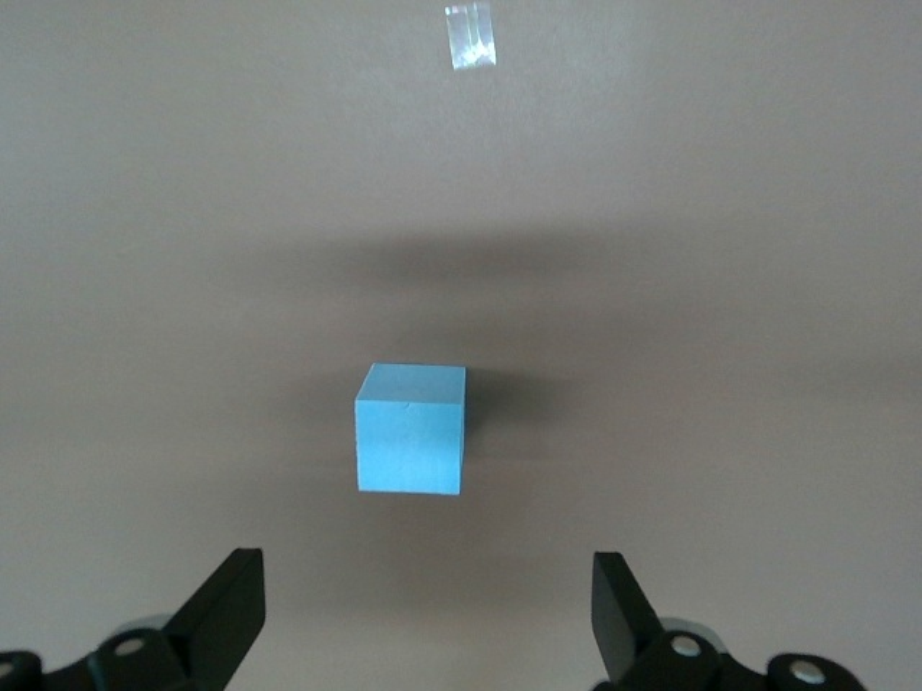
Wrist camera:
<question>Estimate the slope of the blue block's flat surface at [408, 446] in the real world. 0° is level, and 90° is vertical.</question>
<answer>4°</answer>
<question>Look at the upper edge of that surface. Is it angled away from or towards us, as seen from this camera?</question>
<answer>towards us</answer>
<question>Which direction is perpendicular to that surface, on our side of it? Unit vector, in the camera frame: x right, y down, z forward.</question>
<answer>x=-0.04, y=0.28, z=-0.96</answer>
